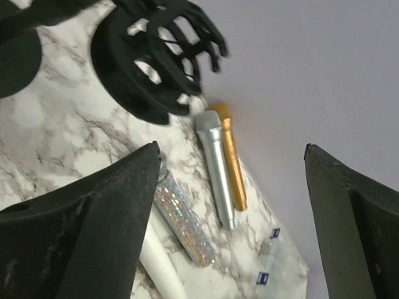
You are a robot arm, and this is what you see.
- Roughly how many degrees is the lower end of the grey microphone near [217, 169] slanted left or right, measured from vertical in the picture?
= Right by 12 degrees.
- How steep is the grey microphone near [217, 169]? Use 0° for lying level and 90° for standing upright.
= 4 degrees.
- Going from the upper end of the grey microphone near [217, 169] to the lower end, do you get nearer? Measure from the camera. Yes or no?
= No.
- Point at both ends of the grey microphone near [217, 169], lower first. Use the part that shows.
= [230, 230] and [205, 111]
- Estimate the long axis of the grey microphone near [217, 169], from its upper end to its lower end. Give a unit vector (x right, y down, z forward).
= [0.21, 0.94, 0.26]
